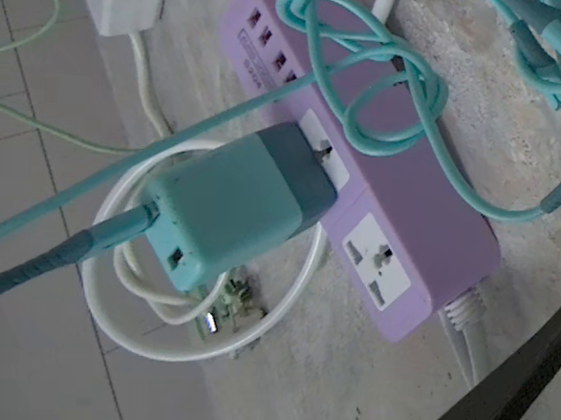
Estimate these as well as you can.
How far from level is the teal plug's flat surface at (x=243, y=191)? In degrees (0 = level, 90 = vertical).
83 deg
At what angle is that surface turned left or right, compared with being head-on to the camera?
Right by 14 deg
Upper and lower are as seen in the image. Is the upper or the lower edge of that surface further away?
Upper
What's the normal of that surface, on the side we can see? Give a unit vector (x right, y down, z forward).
x=0.24, y=-0.34, z=-0.91
